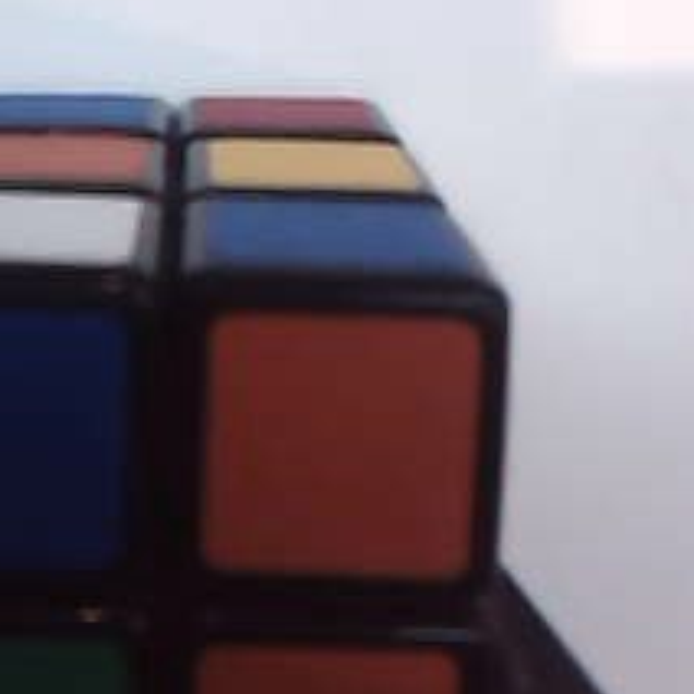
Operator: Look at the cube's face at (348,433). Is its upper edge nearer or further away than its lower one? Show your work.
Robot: Normal (right, down, forward): [0.10, 0.29, -0.95]
Result: Nearer
